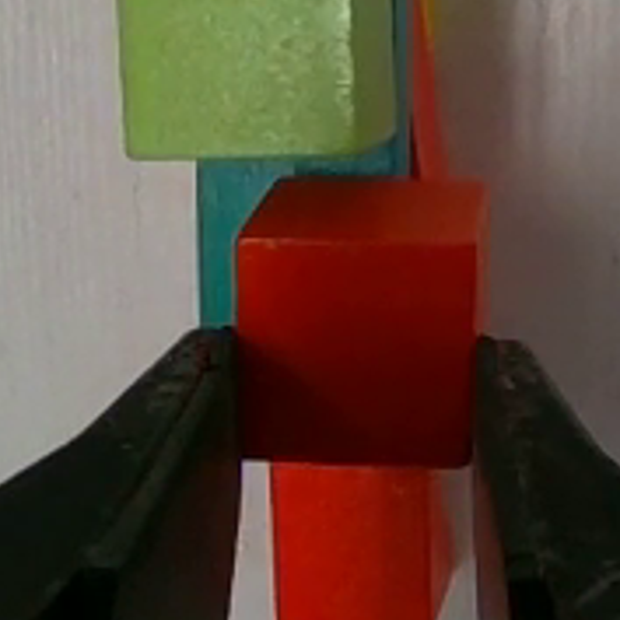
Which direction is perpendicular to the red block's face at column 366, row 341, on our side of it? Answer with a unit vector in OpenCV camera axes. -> [-0.16, 0.31, -0.94]
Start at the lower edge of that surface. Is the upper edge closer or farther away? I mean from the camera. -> Closer
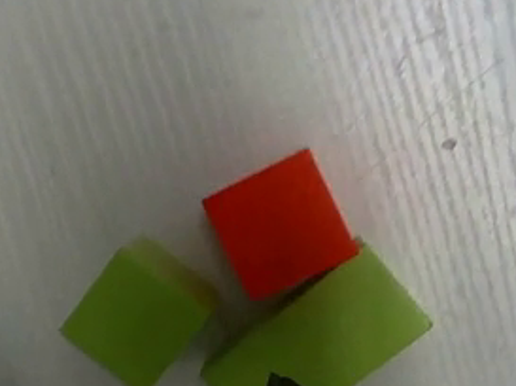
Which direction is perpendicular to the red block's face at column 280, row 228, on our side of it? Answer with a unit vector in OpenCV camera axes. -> [-0.05, 0.06, -1.00]
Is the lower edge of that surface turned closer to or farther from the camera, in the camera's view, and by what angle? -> Farther from the camera by 6 degrees
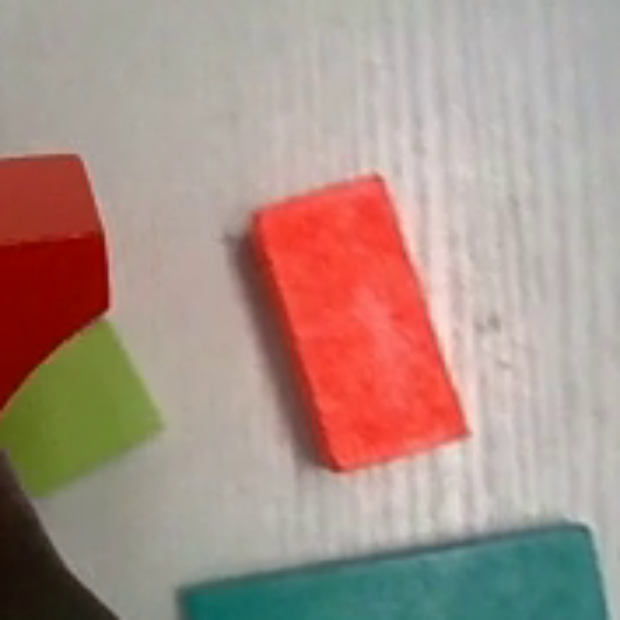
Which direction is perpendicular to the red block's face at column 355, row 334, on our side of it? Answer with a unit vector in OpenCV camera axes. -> [0.07, -0.09, -0.99]
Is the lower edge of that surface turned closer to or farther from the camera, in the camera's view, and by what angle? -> Closer to the camera by 4 degrees
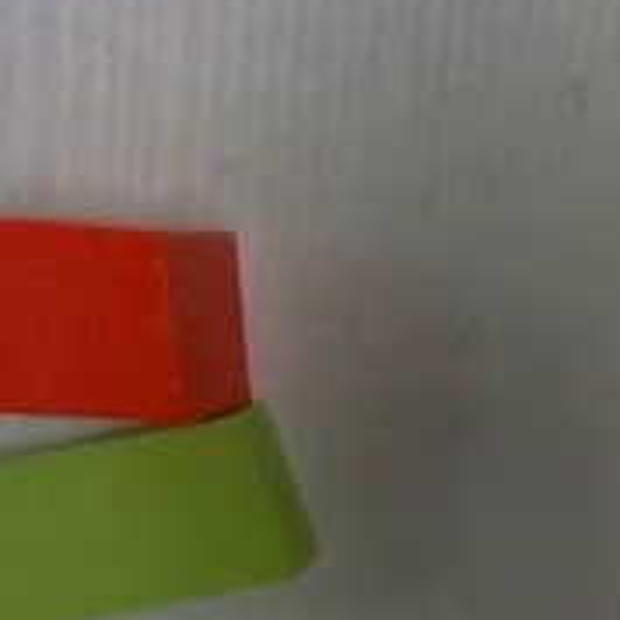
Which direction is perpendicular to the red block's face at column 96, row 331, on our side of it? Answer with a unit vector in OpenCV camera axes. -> [-0.29, 0.07, -0.95]
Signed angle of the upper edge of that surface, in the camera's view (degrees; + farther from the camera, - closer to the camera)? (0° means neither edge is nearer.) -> -6
